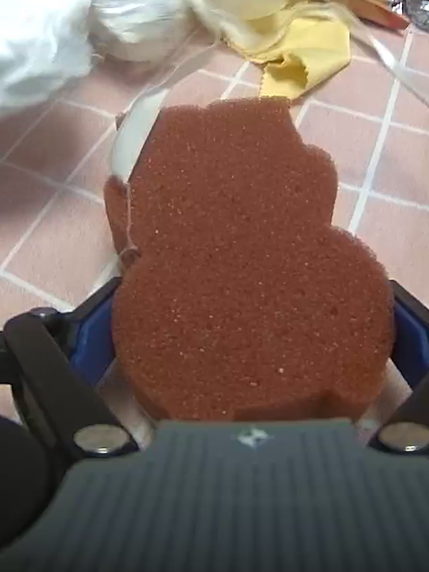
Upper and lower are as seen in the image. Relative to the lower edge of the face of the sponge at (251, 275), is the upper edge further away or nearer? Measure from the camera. further away
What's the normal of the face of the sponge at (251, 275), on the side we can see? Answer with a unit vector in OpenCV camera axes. [-0.01, -0.52, -0.85]
